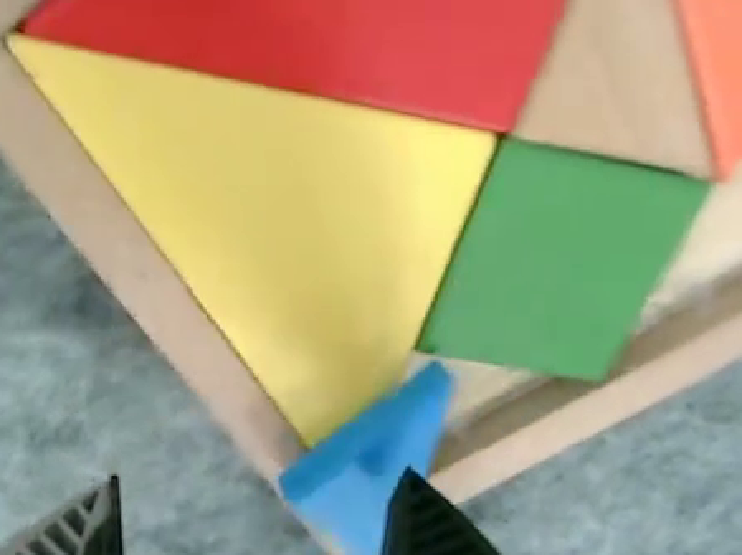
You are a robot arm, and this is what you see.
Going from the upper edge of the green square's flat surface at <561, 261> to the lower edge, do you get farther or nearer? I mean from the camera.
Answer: farther
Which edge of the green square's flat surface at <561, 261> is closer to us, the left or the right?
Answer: the left edge
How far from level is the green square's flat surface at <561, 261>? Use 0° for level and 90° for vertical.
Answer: 3 deg
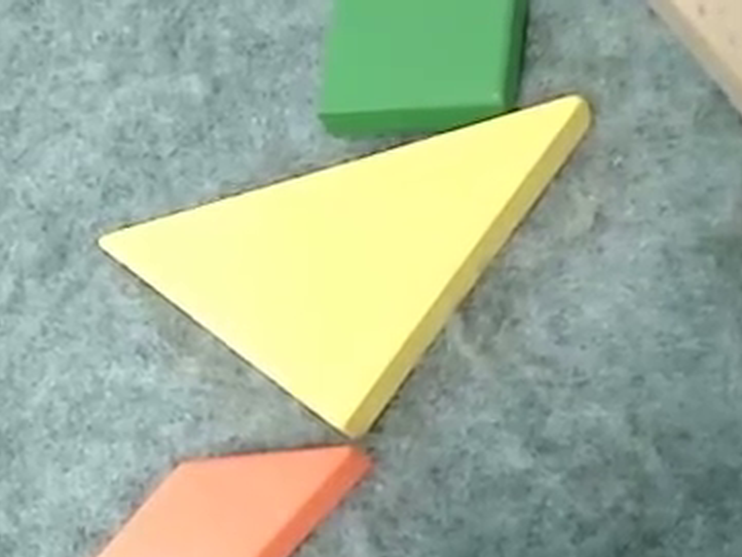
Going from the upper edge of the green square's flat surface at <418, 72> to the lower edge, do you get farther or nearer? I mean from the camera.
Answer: nearer
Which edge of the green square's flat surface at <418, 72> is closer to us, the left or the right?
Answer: the right edge
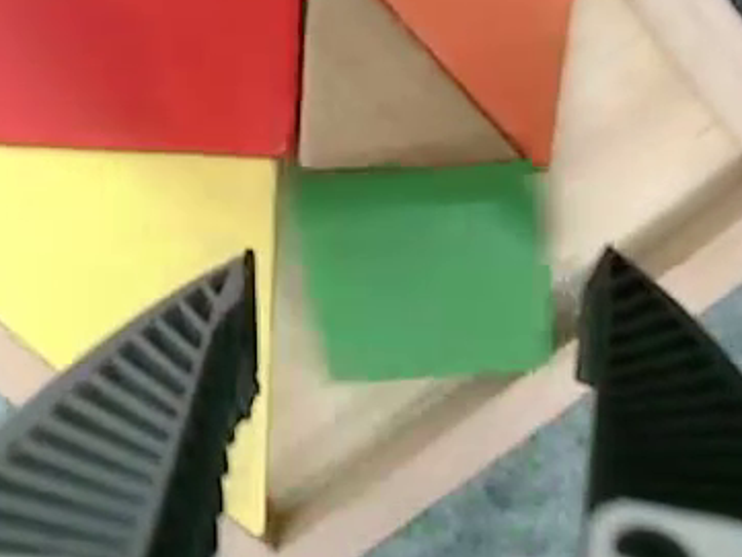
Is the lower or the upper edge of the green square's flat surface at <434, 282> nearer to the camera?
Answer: the upper edge
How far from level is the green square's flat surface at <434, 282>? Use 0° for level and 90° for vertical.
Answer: 1 deg
